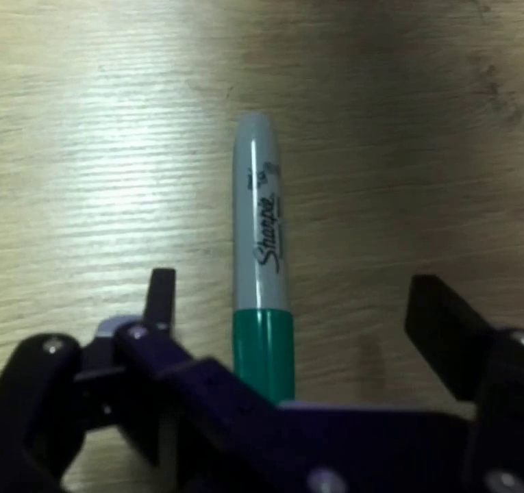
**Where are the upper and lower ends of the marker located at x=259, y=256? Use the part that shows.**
x=253, y=112 and x=265, y=403

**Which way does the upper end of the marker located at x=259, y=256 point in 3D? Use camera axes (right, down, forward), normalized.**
x=-0.04, y=-0.95, z=0.31

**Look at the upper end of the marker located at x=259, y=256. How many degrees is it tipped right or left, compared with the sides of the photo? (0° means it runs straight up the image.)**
2 degrees left.

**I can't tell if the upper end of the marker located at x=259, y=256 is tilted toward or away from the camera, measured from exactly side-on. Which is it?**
Away.

